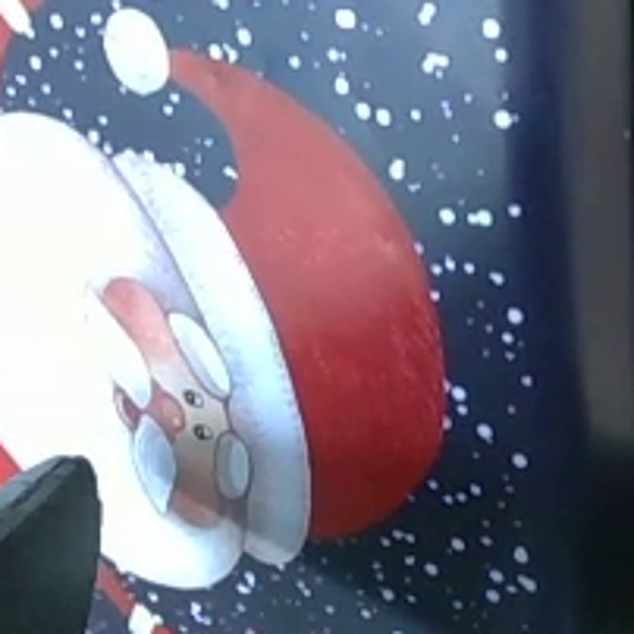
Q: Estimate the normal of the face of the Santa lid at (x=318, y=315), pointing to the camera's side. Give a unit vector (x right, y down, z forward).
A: [-0.59, 0.38, -0.71]
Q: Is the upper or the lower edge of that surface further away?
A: The lower edge.
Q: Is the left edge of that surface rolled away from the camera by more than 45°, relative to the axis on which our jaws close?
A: No.
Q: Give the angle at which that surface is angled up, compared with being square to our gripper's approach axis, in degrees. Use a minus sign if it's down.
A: 23
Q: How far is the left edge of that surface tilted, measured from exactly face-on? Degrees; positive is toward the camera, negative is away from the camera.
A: -40
